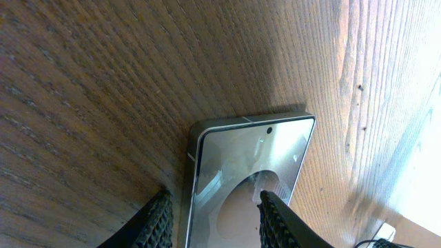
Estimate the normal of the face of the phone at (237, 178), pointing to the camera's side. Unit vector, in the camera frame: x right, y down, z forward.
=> [0.54, 0.38, -0.75]
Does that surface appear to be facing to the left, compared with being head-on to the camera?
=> No
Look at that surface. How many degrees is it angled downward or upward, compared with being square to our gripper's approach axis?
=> Downward by 1°
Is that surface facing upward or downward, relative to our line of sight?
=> Downward
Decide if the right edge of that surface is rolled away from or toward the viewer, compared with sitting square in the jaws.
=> Away from the viewer
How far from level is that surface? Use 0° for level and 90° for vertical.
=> 3°
